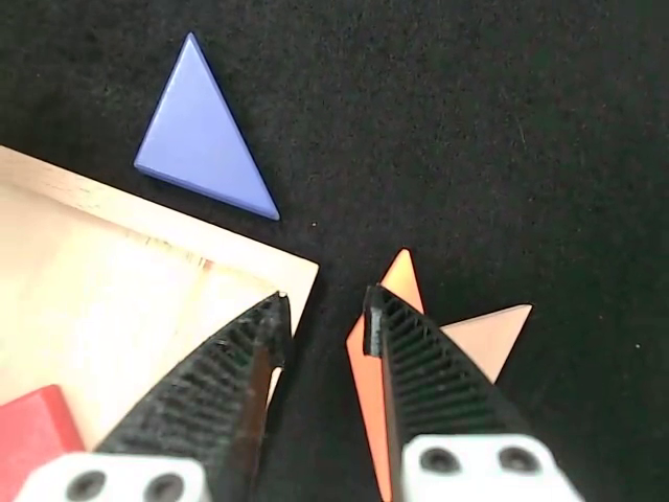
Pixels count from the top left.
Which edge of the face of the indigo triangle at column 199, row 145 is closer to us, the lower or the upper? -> lower
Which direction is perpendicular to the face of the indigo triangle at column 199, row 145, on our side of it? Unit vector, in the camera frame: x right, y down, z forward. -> [0.08, -0.10, -0.99]
